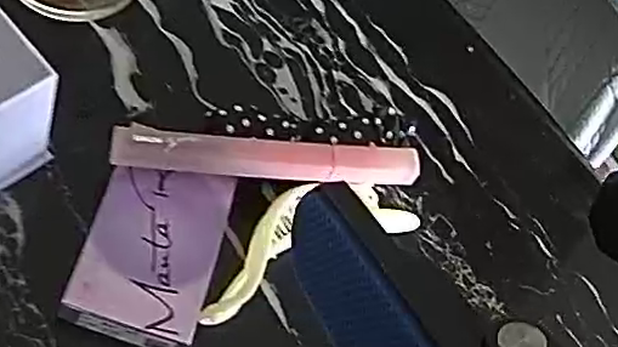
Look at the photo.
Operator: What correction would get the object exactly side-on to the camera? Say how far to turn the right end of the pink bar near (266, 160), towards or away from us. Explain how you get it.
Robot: Ends: right (420, 168); left (111, 146)
Axis, left to right (right, down, forward): (0.96, 0.08, 0.27)
Result: turn it 13° towards us
